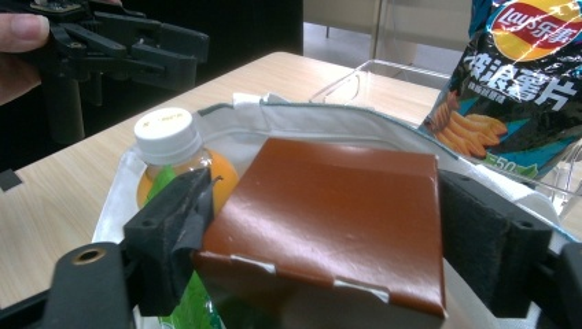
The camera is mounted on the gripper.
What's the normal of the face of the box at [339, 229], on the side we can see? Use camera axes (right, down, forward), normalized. (-0.07, -0.81, -0.59)
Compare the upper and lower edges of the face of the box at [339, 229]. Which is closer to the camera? the lower edge
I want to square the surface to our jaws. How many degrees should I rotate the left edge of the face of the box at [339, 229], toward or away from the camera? turn it 4° toward the camera
